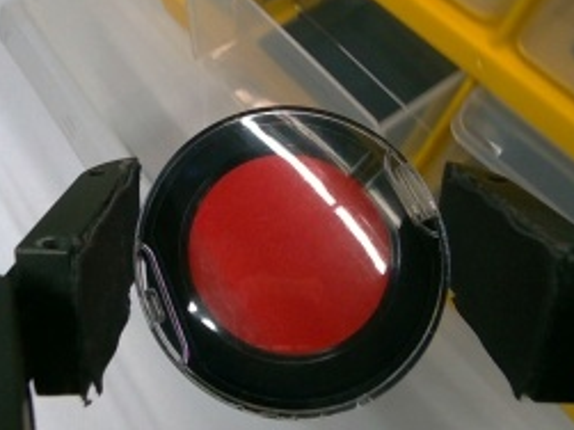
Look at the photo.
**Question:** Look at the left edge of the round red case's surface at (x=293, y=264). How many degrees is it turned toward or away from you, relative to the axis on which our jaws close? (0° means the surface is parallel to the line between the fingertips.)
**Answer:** 3° away

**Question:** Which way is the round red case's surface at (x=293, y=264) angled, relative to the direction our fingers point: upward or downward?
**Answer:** Up

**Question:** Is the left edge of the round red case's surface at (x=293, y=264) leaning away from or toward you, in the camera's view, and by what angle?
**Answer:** 4° toward

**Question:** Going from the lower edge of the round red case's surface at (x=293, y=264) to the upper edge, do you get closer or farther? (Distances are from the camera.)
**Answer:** Farther

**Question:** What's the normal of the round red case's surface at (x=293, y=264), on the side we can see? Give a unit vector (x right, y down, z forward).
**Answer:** (0.05, -0.26, -0.96)

